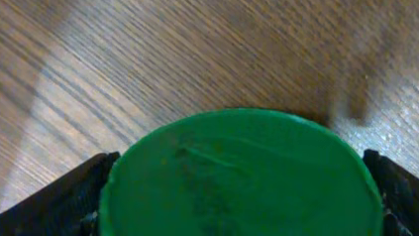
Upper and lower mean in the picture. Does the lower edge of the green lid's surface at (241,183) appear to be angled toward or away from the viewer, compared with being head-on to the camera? toward the viewer
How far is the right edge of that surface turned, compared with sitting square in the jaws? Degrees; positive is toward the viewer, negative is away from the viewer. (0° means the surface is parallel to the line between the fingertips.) -3
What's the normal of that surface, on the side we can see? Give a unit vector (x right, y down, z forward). x=-0.01, y=-0.53, z=-0.85
